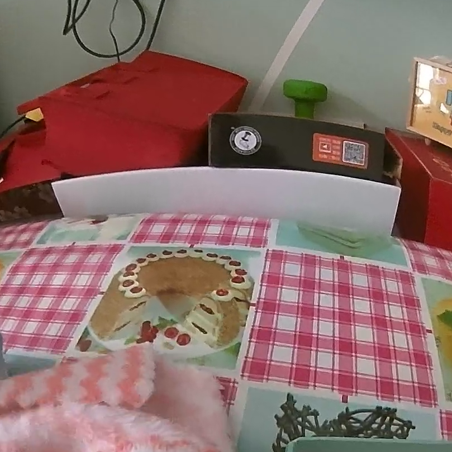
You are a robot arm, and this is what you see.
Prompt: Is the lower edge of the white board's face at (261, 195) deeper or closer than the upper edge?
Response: Deeper

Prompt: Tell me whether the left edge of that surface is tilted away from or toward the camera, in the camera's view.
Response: Away

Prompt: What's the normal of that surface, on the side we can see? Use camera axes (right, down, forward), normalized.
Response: x=-0.23, y=0.30, z=-0.93

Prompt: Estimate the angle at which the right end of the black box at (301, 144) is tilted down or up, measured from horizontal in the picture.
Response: 7 deg down

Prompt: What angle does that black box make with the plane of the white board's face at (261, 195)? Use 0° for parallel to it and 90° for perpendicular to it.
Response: 8 deg

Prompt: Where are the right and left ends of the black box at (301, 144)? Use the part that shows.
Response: (392, 161) and (209, 139)

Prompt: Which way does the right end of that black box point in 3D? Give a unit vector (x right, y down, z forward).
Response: x=1.00, y=0.04, z=-0.08

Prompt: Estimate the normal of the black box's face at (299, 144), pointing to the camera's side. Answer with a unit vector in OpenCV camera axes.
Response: x=-0.09, y=0.18, z=-0.98

